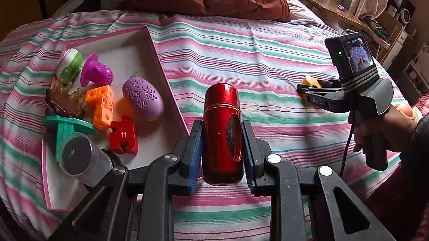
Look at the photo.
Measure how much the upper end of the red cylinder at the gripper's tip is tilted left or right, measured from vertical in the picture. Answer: 1° right
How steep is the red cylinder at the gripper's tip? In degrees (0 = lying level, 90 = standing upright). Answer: 8°
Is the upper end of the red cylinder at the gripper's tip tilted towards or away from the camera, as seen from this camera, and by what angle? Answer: 21° away from the camera
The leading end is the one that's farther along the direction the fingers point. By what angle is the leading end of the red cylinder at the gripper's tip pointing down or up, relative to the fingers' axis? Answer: 37° up
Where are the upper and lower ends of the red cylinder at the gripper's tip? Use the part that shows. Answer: x=222, y=83 and x=220, y=185
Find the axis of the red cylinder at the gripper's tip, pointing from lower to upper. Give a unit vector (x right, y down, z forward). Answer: [0.04, -0.91, 0.41]
